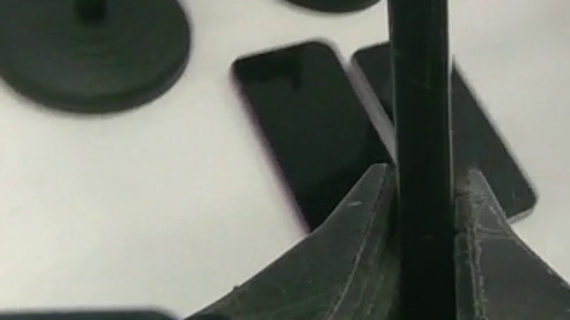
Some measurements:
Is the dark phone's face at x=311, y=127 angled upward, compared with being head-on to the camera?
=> yes
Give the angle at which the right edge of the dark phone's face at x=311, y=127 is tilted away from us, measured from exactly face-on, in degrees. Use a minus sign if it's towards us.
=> 12
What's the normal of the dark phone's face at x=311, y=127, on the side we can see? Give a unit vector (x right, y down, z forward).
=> x=0.15, y=-0.48, z=-0.86
